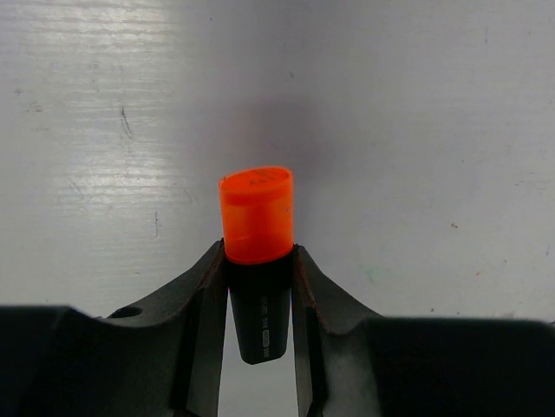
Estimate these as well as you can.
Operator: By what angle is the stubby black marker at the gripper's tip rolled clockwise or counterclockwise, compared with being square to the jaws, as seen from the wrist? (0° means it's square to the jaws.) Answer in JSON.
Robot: {"direction": "CCW", "degrees": 1}
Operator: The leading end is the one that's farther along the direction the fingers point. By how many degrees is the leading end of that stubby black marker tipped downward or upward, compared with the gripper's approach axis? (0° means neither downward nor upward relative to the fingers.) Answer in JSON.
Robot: {"direction": "up", "degrees": 69}
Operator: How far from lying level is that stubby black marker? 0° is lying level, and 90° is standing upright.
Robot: 1 degree.
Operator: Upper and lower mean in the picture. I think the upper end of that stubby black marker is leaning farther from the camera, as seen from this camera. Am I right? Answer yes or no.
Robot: No.
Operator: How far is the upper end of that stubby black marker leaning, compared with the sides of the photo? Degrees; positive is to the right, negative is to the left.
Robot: -3
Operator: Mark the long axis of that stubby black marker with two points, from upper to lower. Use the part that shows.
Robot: (255, 167) and (265, 362)
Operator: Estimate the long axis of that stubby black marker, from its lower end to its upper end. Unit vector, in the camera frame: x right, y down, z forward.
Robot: (-0.02, -0.88, -0.48)
